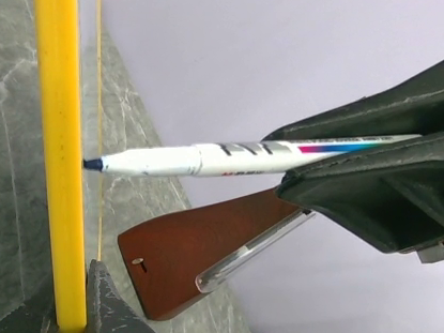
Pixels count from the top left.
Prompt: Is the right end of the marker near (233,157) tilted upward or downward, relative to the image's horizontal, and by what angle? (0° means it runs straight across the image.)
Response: 5° upward

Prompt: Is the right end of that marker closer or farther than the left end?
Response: Farther

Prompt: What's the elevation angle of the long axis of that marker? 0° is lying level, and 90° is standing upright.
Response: 38°

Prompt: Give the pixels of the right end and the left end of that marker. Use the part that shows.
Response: (419,143) and (84,169)

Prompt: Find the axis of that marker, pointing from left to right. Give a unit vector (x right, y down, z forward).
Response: (0.84, -0.06, 0.54)

